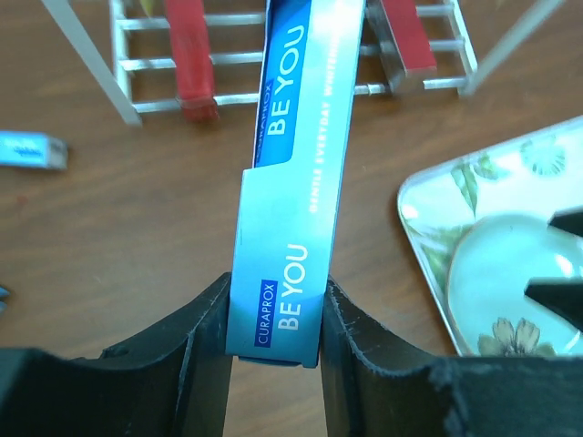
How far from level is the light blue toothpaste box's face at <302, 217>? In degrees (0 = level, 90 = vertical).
14 degrees
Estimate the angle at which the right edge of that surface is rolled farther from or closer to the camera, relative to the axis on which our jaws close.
1 degree closer
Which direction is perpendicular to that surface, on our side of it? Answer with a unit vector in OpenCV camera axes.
x=-0.01, y=-0.02, z=-1.00
